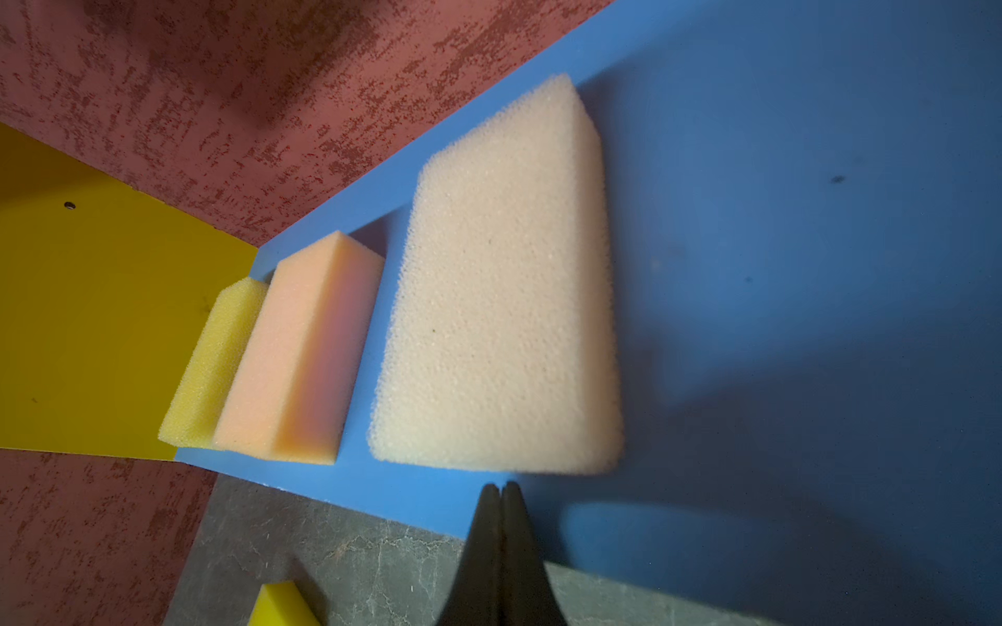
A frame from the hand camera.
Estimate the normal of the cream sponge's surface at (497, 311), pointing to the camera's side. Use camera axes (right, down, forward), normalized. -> x=-0.57, y=-0.36, z=-0.74
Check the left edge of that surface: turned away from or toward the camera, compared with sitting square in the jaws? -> Away from the camera
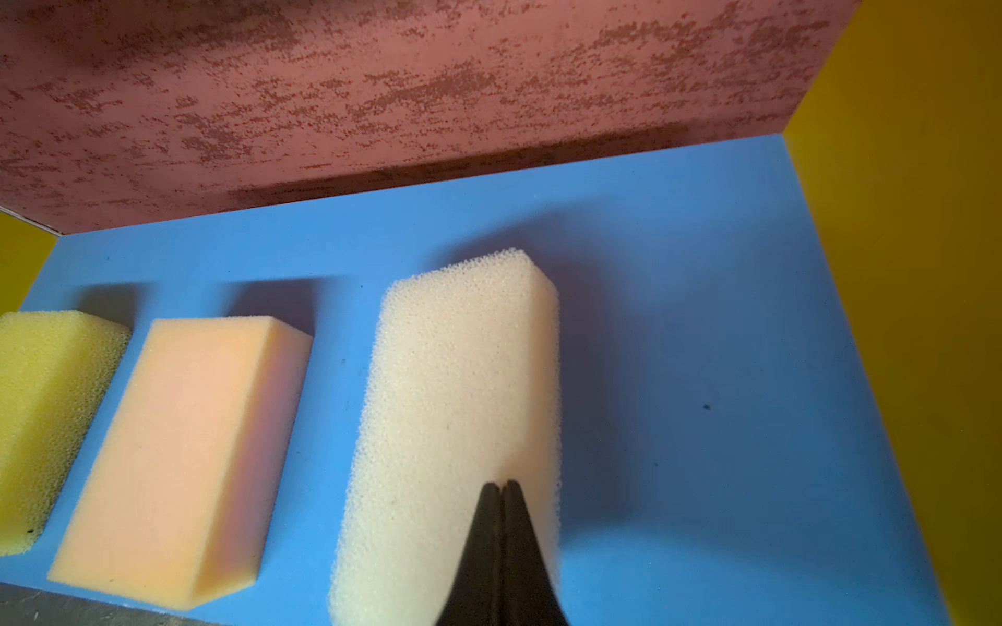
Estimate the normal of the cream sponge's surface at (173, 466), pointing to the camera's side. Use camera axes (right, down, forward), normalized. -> x=-0.20, y=-0.35, z=-0.91
